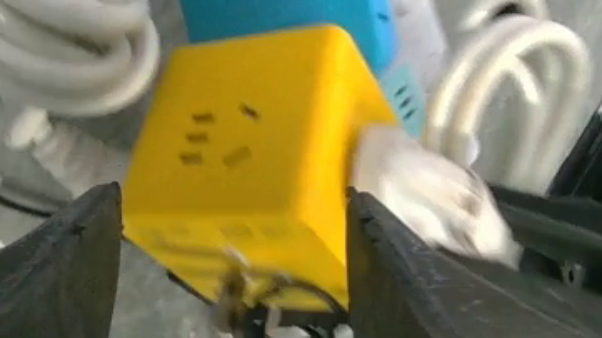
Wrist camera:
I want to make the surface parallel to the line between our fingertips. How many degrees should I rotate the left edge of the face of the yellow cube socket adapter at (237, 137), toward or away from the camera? Turn it 21 degrees toward the camera
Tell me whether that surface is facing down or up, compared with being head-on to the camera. Up
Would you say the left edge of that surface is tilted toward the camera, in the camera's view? No
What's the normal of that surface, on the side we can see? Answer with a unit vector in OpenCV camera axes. [-0.31, -0.47, -0.83]
